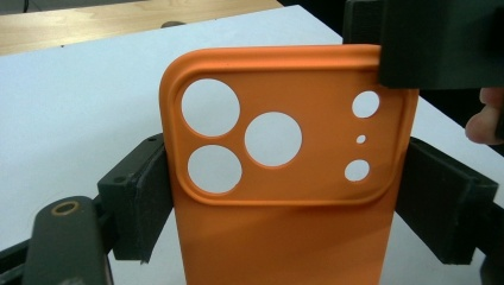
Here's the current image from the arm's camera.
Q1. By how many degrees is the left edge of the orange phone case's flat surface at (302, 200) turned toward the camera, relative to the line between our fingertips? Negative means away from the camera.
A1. -1

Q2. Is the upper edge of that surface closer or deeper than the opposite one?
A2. Closer.

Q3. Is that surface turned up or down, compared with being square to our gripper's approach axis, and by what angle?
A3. 5° down.

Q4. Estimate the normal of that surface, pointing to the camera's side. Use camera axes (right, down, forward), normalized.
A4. (-0.02, 0.38, -0.93)

